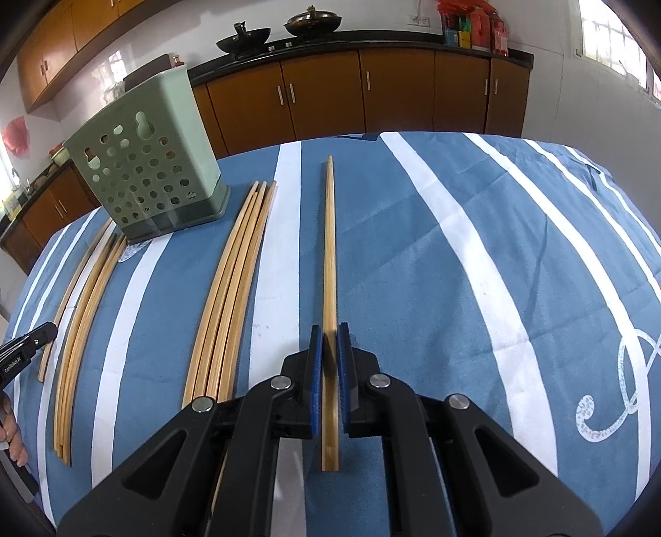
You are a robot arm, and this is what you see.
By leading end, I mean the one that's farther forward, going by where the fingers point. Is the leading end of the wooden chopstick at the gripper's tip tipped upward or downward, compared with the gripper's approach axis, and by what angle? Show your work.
Ends: upper <330, 156>; lower <330, 471>
Axis, lower to upper (right, down, forward): [0.00, -0.78, 0.62]
Fingers: [0.00, -0.26, 0.97]
Result: 37° up
